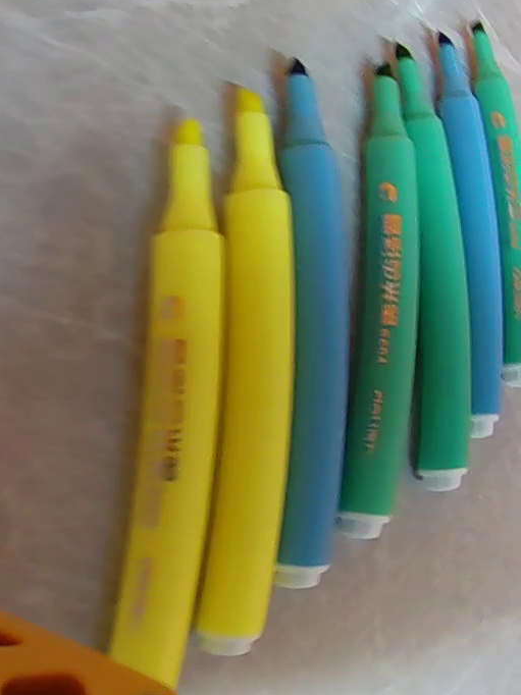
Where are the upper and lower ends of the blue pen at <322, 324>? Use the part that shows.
<297, 60> and <299, 587>
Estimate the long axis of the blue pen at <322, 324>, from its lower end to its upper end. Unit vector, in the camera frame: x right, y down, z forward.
x=0.01, y=-0.99, z=0.13
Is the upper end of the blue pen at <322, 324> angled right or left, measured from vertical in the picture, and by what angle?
0°
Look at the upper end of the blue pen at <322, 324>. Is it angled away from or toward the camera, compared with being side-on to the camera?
away from the camera
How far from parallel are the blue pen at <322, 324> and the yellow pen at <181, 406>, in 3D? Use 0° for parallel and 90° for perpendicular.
1°
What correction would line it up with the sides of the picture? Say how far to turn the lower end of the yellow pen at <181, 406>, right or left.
turn it right by 4°
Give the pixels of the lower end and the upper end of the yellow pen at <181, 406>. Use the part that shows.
<140, 685> and <183, 120>
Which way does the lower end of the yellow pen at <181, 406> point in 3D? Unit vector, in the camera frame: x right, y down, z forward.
x=-0.02, y=0.99, z=-0.11
